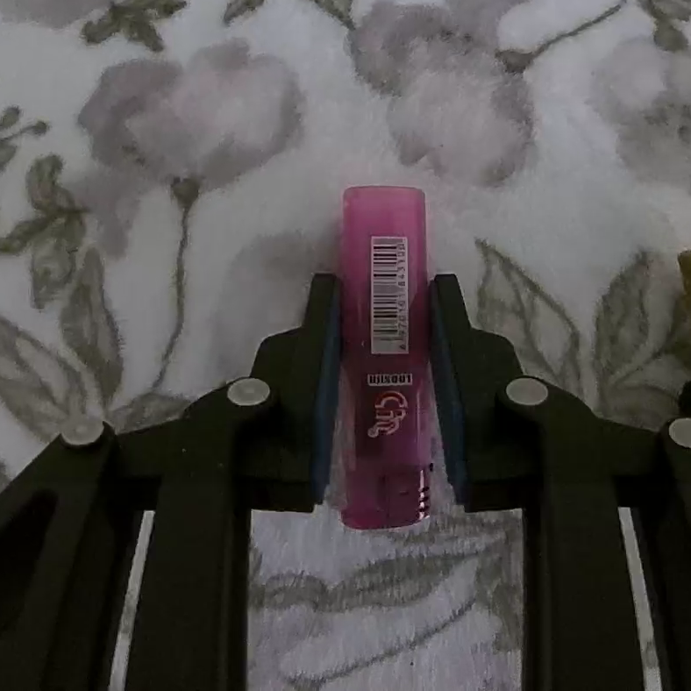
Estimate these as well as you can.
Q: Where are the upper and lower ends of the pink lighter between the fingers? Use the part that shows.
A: (380, 186) and (386, 528)
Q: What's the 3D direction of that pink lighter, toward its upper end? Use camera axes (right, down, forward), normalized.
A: [-0.01, -0.99, -0.10]
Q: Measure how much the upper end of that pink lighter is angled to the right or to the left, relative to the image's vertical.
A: 1 degree left
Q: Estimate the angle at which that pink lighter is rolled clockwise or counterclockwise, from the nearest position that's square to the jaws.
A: 1 degree CCW
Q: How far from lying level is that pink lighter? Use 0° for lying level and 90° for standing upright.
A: 4 degrees
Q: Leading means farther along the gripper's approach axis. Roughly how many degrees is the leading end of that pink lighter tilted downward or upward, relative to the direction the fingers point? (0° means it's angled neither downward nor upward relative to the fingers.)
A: 60 degrees up
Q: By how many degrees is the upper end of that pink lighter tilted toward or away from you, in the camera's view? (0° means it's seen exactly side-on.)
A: 8 degrees toward
